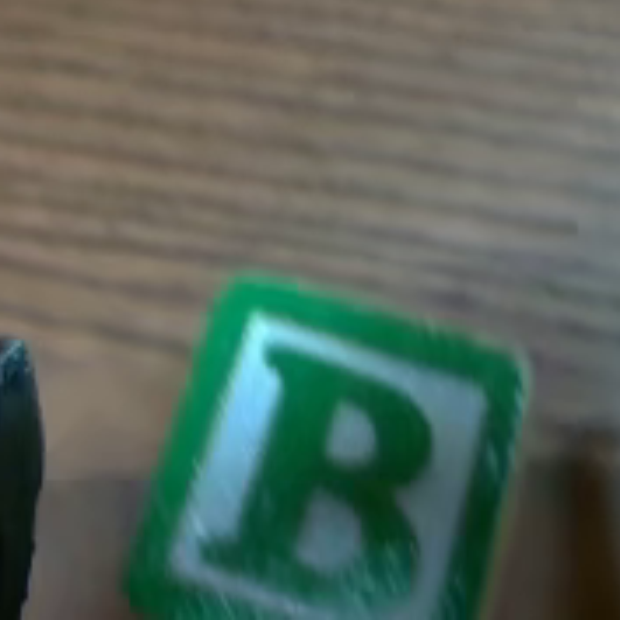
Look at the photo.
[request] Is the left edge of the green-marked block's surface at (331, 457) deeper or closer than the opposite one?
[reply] Deeper.
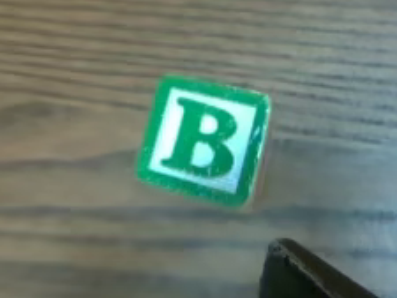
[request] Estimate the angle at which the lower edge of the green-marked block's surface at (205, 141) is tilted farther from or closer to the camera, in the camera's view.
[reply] Closer to the camera by 10°.
